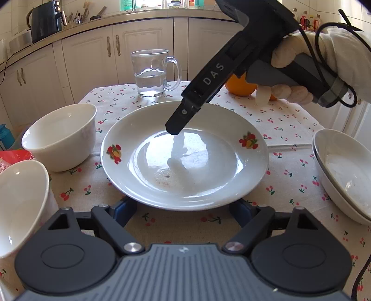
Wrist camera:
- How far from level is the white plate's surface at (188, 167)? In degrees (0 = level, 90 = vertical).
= 3 deg
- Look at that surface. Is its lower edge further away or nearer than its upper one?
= nearer
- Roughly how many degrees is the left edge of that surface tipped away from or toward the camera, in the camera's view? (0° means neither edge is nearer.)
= toward the camera by 2 deg
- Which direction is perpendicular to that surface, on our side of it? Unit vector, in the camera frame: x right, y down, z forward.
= (0.01, -0.73, -0.68)
